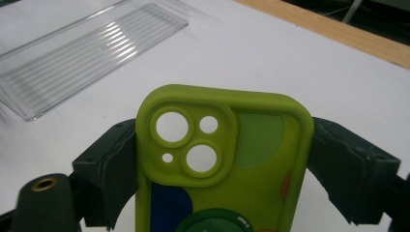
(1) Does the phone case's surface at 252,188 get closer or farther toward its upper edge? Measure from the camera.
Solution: closer
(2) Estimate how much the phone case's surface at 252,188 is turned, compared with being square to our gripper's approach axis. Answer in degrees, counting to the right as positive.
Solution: 1
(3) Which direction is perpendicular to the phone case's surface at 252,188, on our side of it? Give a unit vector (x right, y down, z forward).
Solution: [0.03, 0.24, -0.97]
